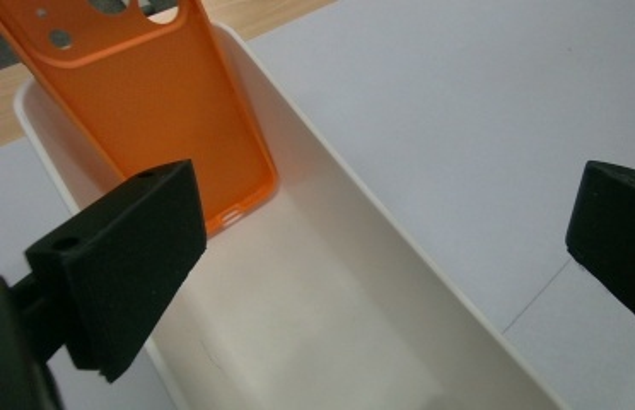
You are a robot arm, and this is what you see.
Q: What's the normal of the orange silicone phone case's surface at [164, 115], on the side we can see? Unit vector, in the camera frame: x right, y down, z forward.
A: (0.50, 0.44, -0.74)
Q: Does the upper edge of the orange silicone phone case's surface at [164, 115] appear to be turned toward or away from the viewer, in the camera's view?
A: toward
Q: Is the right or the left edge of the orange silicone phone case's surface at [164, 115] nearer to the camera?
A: left
